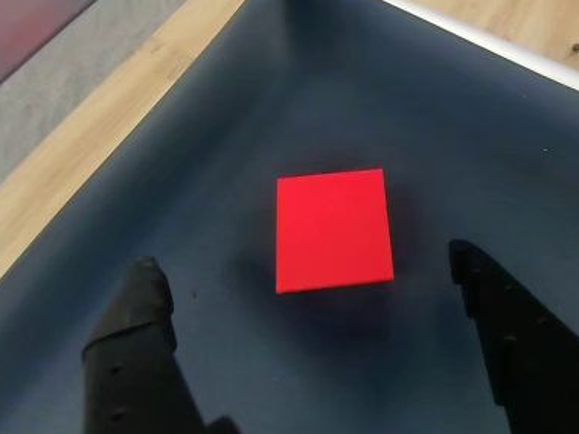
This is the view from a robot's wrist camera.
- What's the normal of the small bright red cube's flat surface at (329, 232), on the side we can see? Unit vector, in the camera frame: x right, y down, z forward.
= [-0.27, -0.19, -0.94]
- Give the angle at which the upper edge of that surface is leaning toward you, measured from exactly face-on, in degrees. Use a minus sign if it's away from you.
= -9
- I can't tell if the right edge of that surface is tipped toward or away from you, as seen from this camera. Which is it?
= toward
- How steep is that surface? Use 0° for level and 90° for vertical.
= 1°
